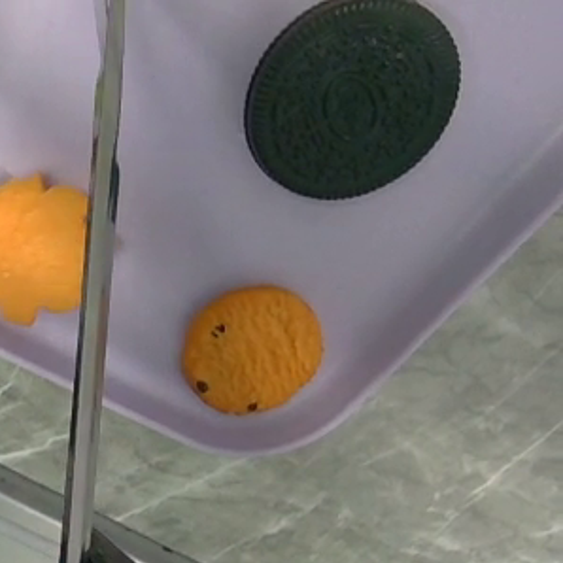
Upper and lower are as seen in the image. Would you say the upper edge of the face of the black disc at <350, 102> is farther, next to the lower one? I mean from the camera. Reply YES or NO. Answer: NO
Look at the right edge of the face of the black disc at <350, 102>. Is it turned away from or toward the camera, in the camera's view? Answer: away
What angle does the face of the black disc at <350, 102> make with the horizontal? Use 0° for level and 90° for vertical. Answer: 4°
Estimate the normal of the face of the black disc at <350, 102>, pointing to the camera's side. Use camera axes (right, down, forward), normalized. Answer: x=0.20, y=0.37, z=-0.91
